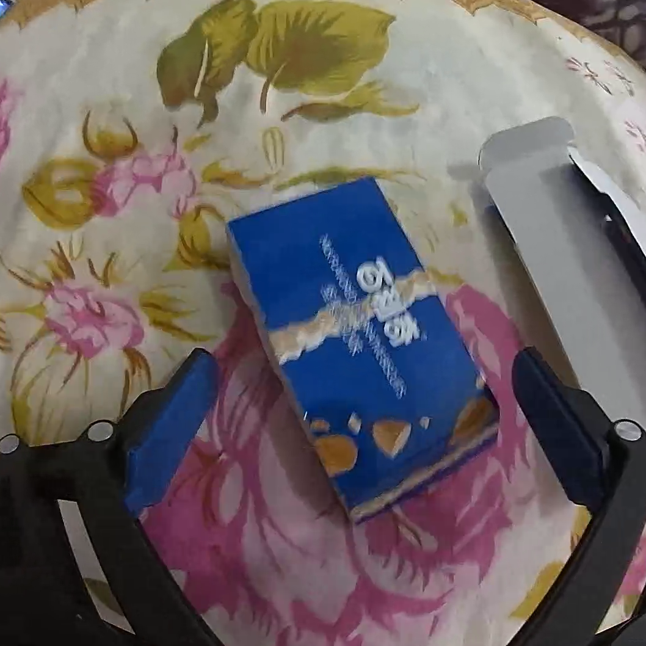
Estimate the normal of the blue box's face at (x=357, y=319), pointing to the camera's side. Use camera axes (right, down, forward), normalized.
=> (0.03, -0.24, -0.97)
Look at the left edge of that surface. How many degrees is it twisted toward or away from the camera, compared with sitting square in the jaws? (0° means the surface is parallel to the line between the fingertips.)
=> toward the camera by 8 degrees
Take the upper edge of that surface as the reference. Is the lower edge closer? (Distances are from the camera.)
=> yes
